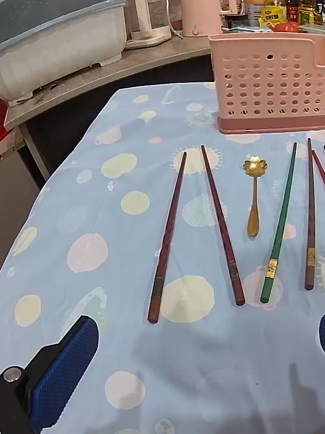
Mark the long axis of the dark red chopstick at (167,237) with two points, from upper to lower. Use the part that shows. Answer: (185,151) and (151,323)
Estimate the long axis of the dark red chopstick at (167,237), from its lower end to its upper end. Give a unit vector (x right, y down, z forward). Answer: (0.17, -0.70, 0.70)
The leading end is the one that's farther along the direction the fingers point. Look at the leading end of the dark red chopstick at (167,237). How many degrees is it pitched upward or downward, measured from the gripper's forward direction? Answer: upward by 33°
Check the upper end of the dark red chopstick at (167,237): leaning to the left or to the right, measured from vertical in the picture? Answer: to the right
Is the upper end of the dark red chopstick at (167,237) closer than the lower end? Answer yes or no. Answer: no
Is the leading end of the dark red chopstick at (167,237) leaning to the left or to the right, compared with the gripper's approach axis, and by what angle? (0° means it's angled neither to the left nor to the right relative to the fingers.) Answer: to the right by 4°
